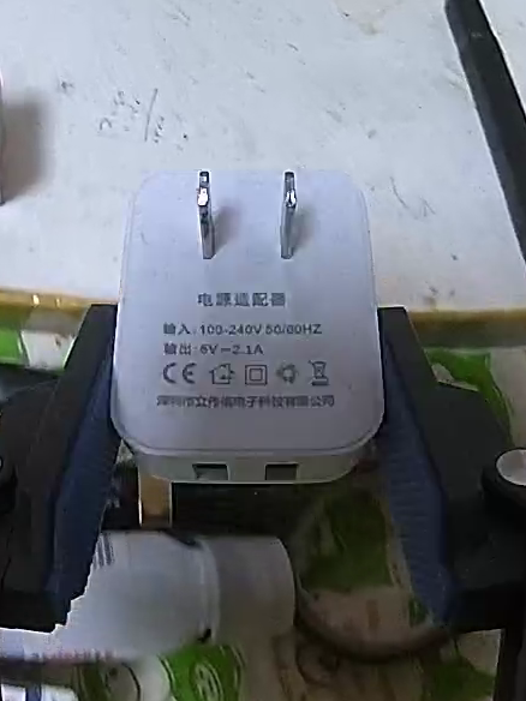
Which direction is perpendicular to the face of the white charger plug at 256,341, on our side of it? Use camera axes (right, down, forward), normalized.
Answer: [0.06, -0.32, -0.94]
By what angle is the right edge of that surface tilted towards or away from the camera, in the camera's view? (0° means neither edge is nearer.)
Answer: 3 degrees away
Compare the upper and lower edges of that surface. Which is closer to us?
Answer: lower
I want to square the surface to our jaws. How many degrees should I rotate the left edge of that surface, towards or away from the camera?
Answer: turn it 1 degree away from the camera
